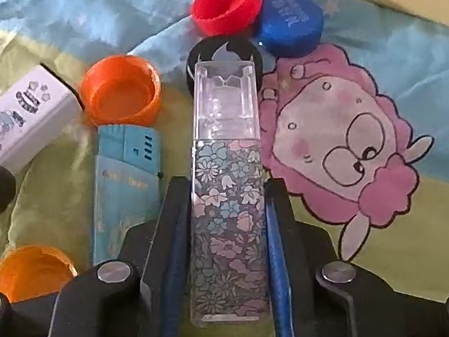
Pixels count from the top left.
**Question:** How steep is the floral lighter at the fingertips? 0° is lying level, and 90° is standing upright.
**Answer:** 2 deg

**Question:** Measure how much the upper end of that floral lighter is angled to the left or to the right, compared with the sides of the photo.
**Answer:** to the right by 1 deg

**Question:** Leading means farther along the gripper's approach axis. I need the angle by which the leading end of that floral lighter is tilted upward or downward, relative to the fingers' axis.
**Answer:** upward by 39 deg

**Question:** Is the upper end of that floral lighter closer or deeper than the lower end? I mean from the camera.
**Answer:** deeper

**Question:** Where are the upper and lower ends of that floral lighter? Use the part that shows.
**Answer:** (230, 60) and (225, 325)

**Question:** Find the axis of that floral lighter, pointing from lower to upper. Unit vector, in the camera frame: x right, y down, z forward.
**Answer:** x=0.02, y=-0.91, z=0.41

